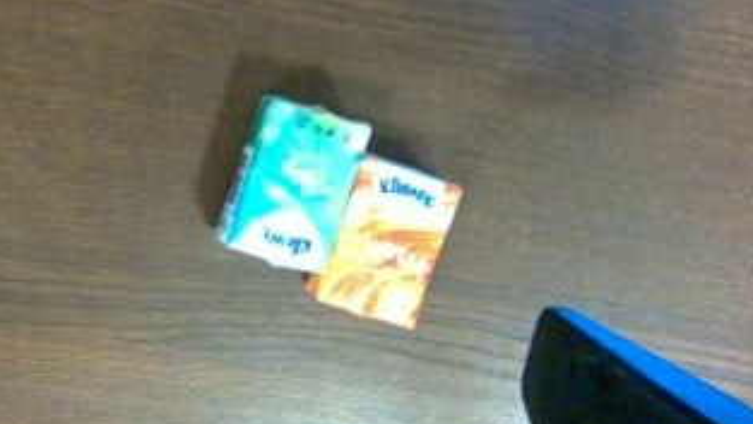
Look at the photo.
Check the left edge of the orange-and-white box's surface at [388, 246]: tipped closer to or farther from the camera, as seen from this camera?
closer

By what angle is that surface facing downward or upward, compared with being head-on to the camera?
down by 17°

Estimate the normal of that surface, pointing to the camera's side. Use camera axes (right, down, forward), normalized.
x=0.32, y=0.23, z=-0.92

